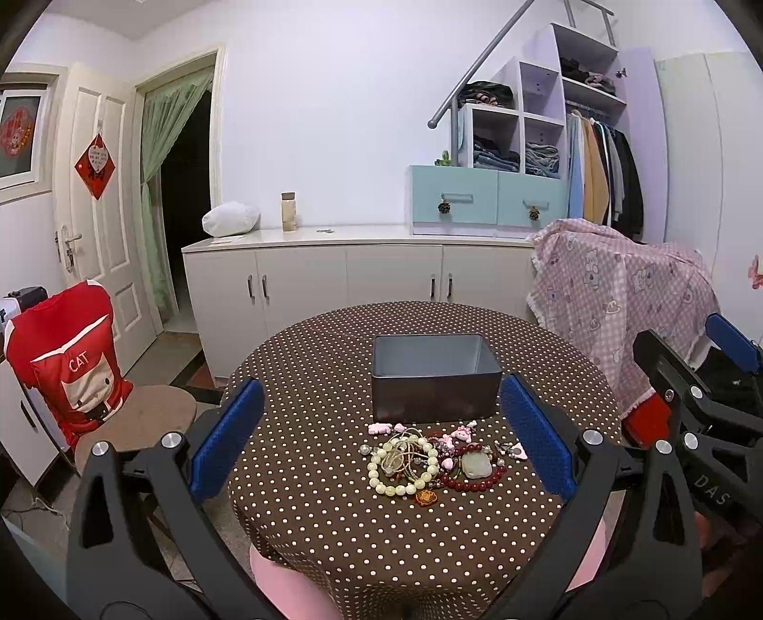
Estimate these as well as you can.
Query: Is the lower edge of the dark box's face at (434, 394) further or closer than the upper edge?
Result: Further
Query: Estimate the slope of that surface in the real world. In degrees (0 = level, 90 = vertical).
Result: 90°
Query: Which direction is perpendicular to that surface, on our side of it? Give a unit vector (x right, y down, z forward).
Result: x=0.00, y=0.38, z=-0.92
